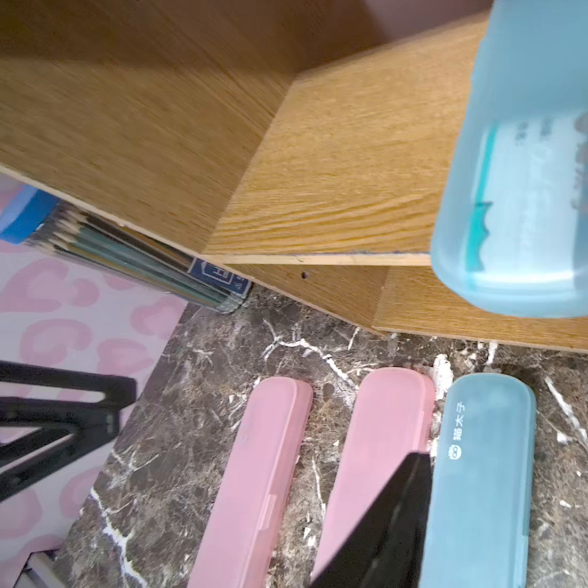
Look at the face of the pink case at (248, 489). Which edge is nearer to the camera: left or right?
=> Right.
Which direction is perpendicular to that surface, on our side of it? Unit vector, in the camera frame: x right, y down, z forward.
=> (-0.76, -0.37, -0.53)
